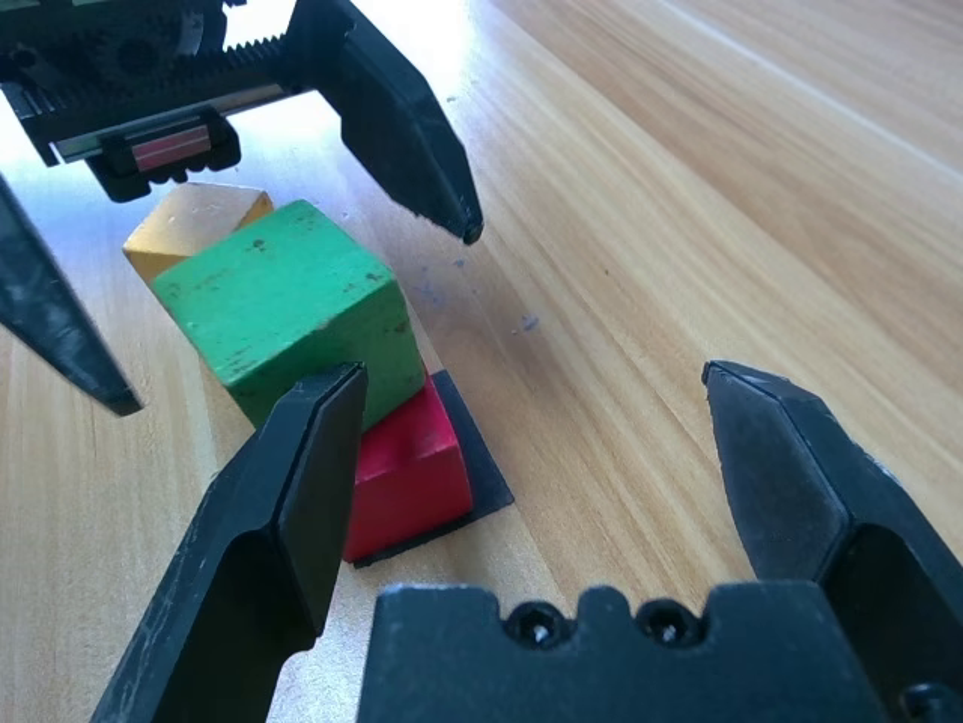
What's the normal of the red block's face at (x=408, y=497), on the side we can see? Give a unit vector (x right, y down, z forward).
x=0.38, y=0.68, z=-0.63
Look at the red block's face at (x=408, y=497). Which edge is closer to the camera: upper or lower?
the upper edge
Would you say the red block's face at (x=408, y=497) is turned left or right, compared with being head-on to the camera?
right
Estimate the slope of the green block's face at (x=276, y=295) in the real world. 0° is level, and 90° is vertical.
2°
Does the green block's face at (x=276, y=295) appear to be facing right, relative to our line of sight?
no
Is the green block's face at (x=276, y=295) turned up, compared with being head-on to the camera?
yes
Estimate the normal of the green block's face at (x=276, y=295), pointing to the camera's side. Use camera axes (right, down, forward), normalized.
x=-0.07, y=-0.62, z=-0.78
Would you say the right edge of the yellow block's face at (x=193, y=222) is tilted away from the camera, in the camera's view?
no
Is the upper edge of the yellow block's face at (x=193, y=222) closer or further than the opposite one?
further
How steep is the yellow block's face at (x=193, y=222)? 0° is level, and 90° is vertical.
2°
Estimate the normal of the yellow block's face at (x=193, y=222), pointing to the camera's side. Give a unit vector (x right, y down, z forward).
x=-0.10, y=-0.60, z=-0.79
